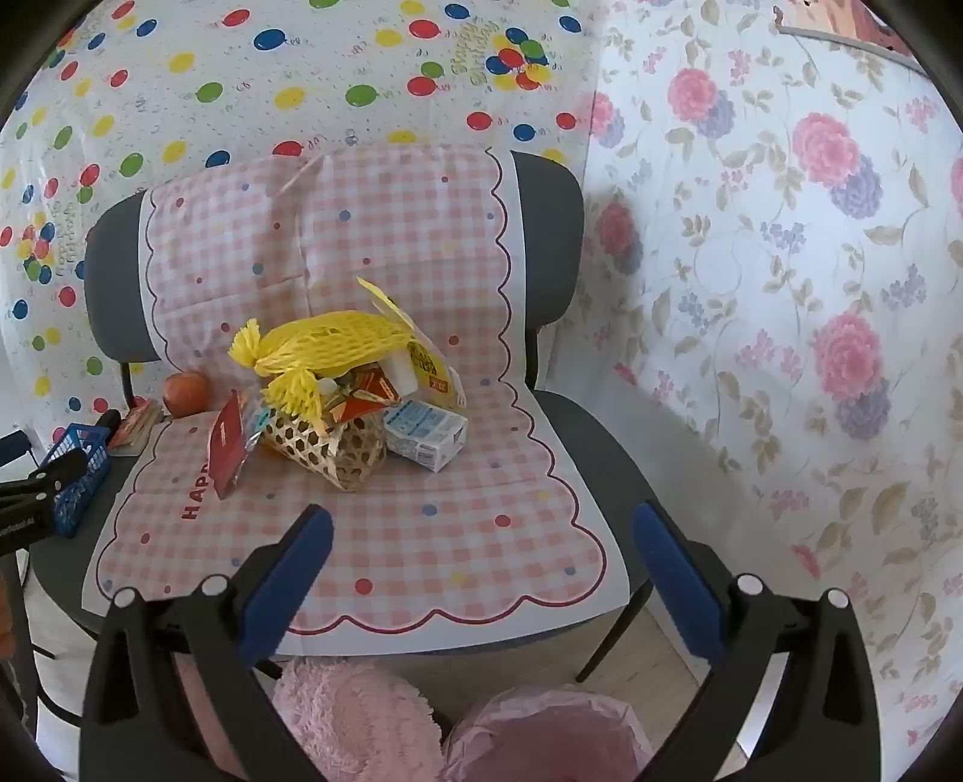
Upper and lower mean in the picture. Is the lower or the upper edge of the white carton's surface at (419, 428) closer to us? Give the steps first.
Normal (right, down, forward): (0.08, -0.81, -0.58)
Result: Lower
